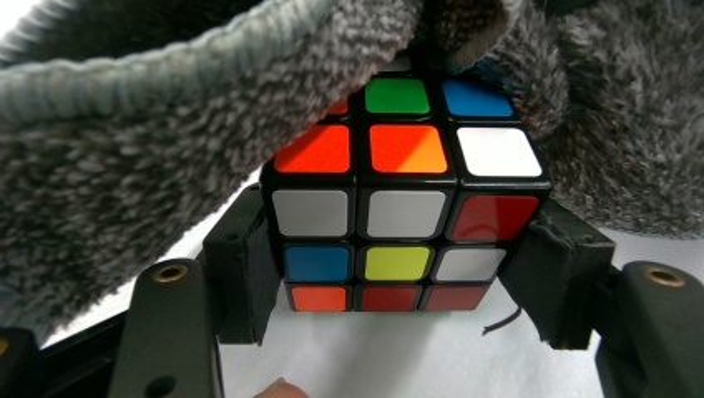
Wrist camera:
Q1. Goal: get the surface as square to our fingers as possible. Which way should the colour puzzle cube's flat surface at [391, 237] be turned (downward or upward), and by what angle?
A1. turn it 29° up

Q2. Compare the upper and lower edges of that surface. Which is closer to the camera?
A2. upper

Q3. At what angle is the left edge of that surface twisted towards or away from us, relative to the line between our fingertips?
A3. 0°

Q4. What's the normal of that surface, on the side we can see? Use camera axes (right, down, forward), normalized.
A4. x=0.00, y=0.73, z=-0.68

